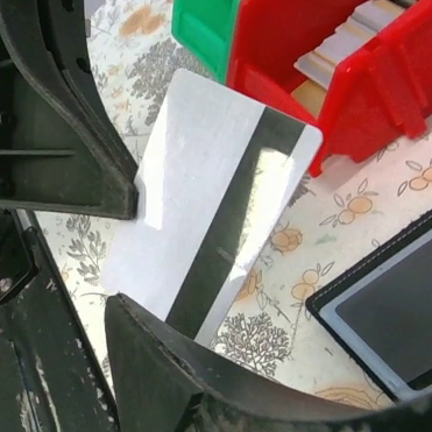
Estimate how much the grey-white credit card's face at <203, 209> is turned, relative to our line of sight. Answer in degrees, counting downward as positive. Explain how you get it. Normal (right, down, forward): (-0.61, 0.03, -0.79)
Result: 2
